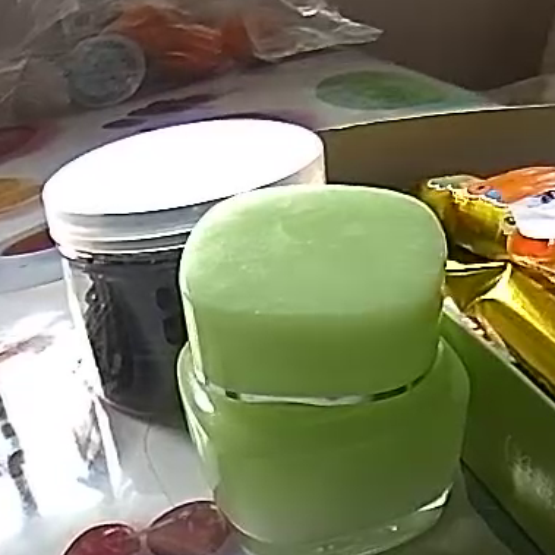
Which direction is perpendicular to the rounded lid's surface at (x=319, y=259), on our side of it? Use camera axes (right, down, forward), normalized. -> (-0.06, -0.79, -0.61)
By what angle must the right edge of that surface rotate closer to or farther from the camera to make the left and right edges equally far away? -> Turn it 3° farther from the camera
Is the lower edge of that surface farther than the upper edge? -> No
